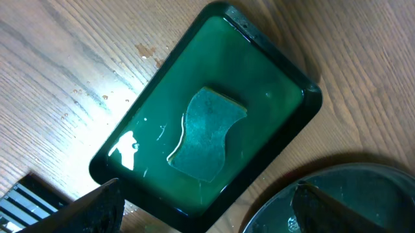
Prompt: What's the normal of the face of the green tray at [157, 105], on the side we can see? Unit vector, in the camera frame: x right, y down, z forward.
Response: x=0.08, y=0.25, z=-0.97

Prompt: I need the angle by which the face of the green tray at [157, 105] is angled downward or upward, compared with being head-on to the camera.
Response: Downward by 11°

